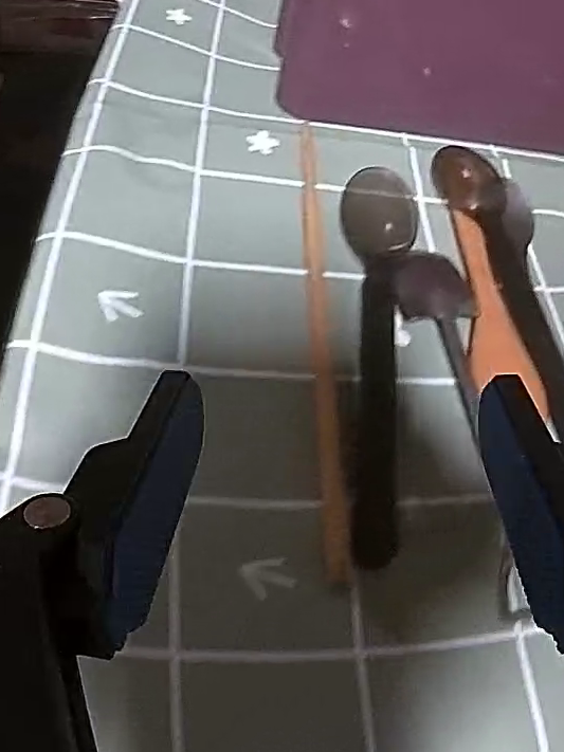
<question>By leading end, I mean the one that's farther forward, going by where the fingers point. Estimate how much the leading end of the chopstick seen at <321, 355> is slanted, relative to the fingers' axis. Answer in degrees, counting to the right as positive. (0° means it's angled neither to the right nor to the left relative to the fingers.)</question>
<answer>-5</answer>
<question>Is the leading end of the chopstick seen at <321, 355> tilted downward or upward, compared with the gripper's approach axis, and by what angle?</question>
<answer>29 degrees up</answer>
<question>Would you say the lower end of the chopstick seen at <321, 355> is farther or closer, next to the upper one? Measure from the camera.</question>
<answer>closer</answer>
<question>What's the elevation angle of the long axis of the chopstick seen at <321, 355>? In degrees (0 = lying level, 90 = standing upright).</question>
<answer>0 degrees</answer>
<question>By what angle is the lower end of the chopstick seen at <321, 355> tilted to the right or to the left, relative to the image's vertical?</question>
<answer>5 degrees right</answer>
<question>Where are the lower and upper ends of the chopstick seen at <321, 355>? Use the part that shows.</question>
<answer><341, 586> and <304, 123></answer>
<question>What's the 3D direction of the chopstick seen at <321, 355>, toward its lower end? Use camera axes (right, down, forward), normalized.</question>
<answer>(0.03, 0.85, -0.52)</answer>
